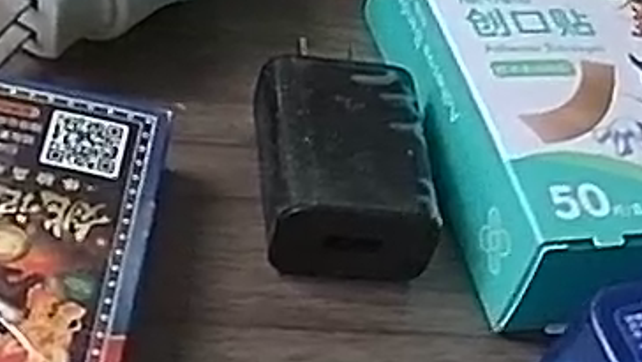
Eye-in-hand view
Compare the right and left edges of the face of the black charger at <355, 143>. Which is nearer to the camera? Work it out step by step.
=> Normal (right, down, forward): x=0.20, y=-0.65, z=-0.73
Result: the left edge
